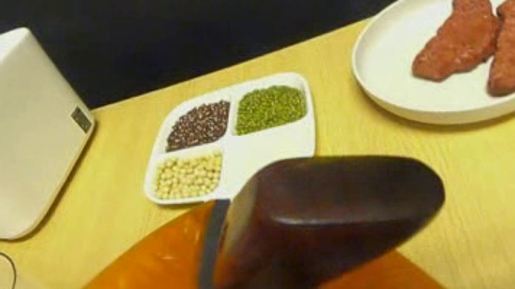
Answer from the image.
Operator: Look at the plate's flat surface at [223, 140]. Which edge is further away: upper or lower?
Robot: upper
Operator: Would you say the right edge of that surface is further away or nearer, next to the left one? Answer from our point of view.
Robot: nearer
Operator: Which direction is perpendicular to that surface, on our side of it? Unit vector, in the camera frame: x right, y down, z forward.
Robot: (-0.42, -0.65, -0.64)
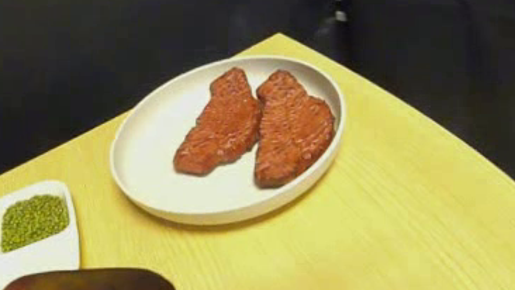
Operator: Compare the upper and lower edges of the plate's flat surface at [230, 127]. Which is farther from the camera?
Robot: upper
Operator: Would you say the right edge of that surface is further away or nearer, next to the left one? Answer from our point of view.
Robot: nearer
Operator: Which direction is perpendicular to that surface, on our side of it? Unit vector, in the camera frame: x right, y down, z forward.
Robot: (-0.33, -0.63, -0.70)
